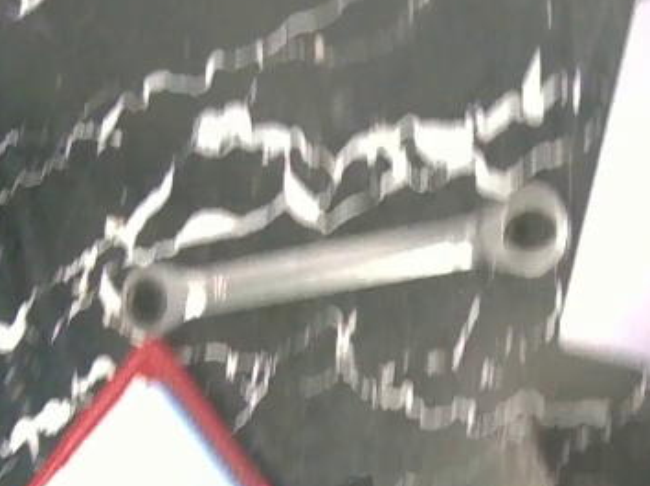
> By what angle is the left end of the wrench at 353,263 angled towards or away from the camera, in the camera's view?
31 deg away
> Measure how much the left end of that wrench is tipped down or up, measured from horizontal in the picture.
11 deg down
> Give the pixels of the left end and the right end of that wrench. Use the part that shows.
123,307 and 570,222
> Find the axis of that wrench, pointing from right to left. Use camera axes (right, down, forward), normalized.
x=-0.84, y=0.19, z=0.51
